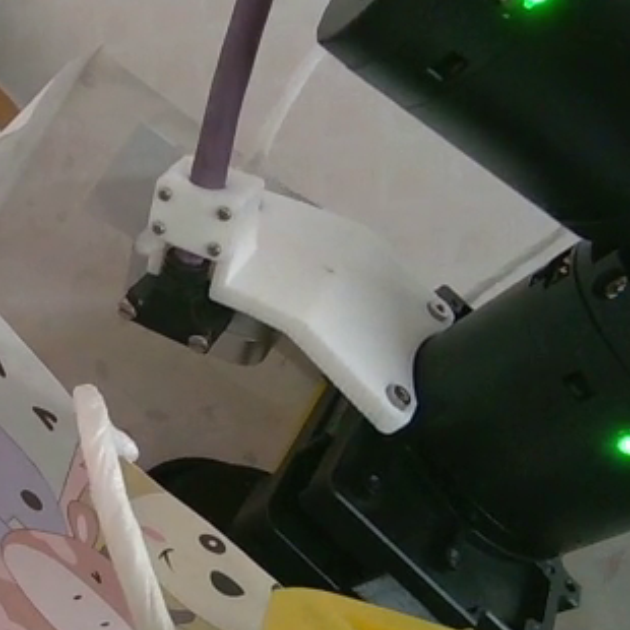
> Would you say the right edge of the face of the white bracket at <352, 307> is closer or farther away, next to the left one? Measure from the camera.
Farther away.
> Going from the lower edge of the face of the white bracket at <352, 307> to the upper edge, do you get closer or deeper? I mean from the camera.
Deeper.
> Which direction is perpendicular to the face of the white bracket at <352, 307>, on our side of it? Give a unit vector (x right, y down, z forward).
x=0.62, y=-0.59, z=-0.52
